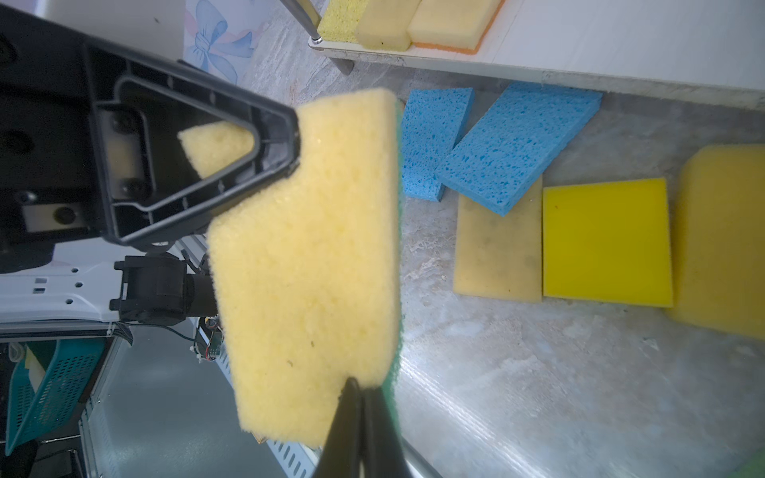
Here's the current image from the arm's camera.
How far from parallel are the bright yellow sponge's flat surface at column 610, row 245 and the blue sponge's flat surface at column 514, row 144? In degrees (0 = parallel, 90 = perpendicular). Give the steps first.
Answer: Normal (right, down, forward): x=-0.47, y=-0.21, z=-0.86
Other normal: x=-0.42, y=-0.45, z=-0.79
Result: 15 deg
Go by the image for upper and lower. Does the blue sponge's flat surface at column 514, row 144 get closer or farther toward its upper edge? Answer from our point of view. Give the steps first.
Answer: Normal (right, down, forward): x=-0.42, y=-0.45, z=-0.79
Result: Farther
